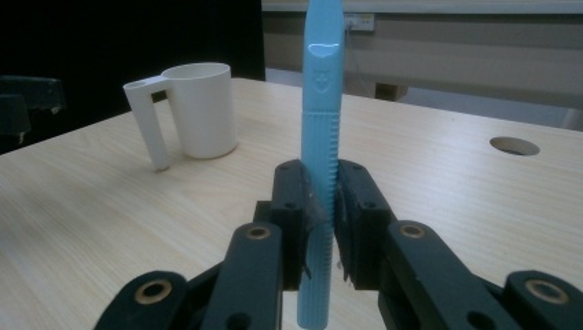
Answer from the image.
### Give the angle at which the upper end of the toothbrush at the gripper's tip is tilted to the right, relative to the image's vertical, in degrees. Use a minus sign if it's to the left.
1

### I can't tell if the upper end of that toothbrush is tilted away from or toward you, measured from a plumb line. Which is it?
Away from me.

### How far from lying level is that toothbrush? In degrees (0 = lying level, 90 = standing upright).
73°.

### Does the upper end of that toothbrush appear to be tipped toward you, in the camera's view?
Yes.

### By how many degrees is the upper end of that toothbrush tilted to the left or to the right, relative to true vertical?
To the right by 1°.

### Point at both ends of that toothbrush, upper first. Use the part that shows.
[325, 0] and [318, 329]

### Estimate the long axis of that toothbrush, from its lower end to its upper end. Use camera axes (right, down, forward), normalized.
x=-0.01, y=-0.96, z=-0.27

